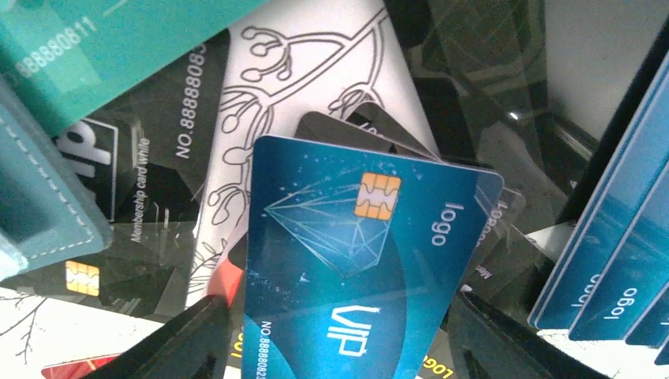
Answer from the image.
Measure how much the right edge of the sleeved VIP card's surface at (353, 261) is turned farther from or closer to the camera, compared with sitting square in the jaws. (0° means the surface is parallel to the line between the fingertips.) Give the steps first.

Normal (right, down, forward): (0.01, 0.43, -0.90)
Line between the fingertips: (1.00, -0.01, -0.04)
Result: 2 deg farther

